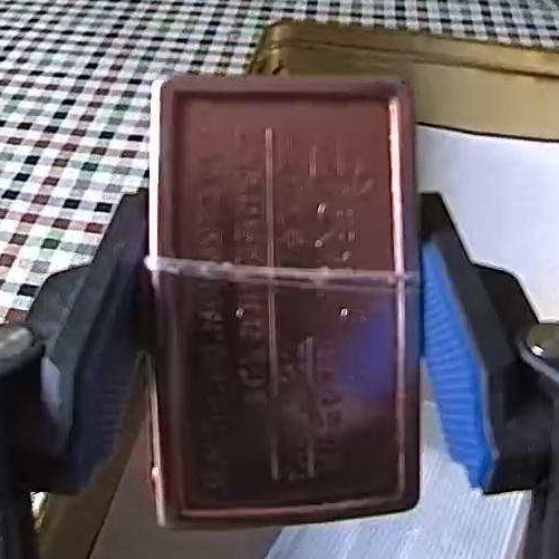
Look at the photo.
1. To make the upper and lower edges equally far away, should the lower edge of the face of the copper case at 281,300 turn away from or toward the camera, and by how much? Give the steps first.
Normal (right, down, forward): (0.11, 0.04, -0.99)
Result: turn it toward the camera by 4 deg
